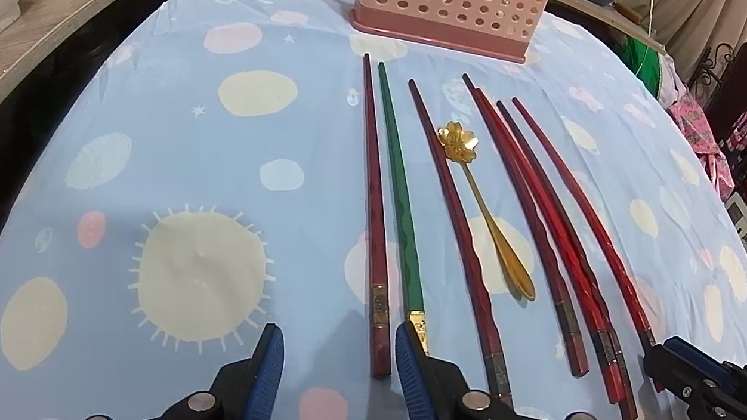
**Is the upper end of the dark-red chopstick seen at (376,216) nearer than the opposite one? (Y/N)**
N

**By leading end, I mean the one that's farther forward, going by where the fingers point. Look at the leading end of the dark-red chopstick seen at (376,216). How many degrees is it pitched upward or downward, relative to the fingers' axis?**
up by 41 degrees

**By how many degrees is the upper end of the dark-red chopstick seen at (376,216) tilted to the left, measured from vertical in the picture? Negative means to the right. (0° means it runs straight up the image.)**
3

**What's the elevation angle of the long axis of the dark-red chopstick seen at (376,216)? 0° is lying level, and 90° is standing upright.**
0 degrees

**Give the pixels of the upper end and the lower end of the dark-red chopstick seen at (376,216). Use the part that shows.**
(365,53) and (380,379)

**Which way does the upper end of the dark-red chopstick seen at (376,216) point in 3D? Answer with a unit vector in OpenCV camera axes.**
[-0.03, -0.79, 0.61]

